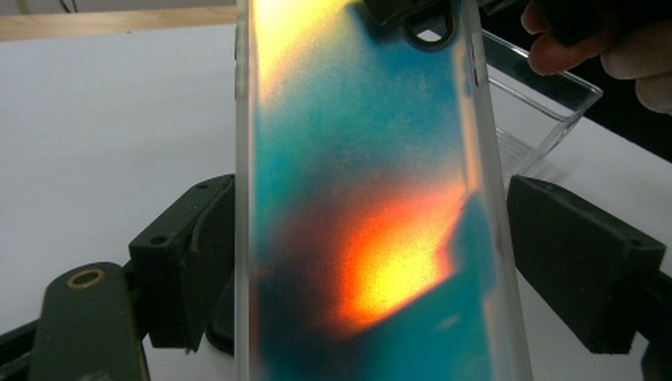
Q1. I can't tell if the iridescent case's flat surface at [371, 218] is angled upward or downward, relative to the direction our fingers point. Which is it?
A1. up

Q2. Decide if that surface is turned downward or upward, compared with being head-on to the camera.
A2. up

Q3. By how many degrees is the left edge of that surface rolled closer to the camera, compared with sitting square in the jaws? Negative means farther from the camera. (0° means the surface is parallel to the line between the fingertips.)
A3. -3

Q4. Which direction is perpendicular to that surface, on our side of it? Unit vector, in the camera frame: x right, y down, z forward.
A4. (-0.06, -0.23, -0.97)

